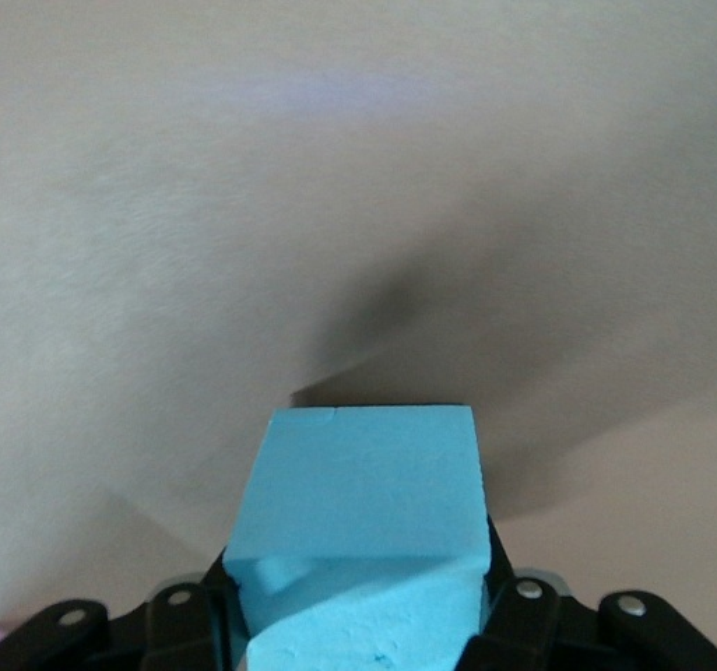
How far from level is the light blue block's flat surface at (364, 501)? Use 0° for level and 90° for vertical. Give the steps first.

Normal (right, down, forward): (-0.01, -0.88, -0.48)
Up: (-0.12, 0.44, -0.89)
Result: 88 degrees

